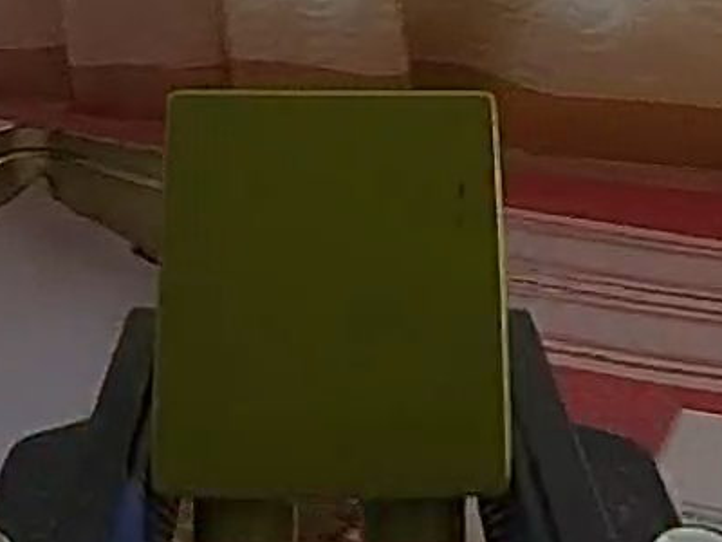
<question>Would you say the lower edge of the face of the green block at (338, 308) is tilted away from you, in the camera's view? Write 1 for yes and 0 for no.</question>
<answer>0</answer>
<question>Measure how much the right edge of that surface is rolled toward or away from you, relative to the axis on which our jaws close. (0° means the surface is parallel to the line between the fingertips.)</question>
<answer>2° toward</answer>
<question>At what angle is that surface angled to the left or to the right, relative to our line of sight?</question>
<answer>1° left</answer>
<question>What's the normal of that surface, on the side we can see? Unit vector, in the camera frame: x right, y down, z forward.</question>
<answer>(0.00, -0.18, -0.98)</answer>
